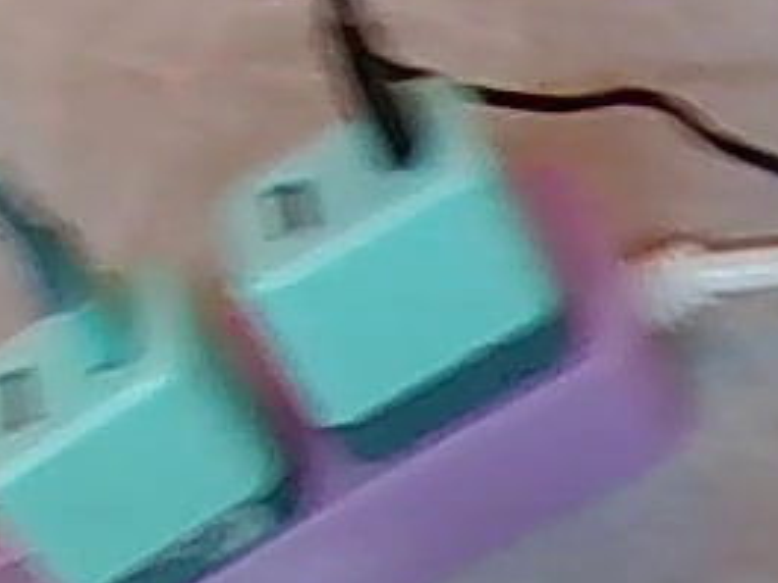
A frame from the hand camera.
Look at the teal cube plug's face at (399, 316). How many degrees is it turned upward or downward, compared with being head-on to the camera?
downward by 43°
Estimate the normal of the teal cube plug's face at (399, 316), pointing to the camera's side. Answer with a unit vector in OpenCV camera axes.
[0.24, 0.66, -0.72]
